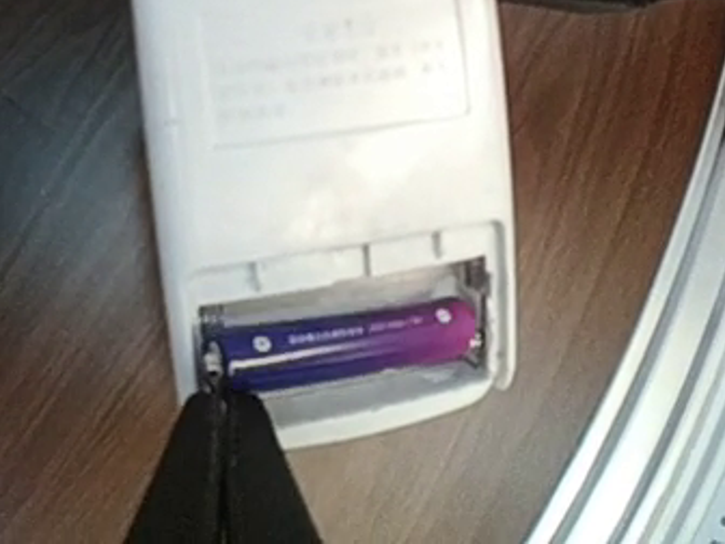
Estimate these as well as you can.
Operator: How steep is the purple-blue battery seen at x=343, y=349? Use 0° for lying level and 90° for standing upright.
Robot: 0 degrees.
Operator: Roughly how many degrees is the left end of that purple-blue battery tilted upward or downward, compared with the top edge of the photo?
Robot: Down by 9 degrees.
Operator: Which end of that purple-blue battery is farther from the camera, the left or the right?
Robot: Right.
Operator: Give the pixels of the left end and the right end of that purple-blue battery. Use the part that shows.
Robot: x=208, y=367 and x=477, y=324
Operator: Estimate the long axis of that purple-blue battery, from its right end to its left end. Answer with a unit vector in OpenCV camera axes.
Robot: [-0.95, 0.13, -0.30]
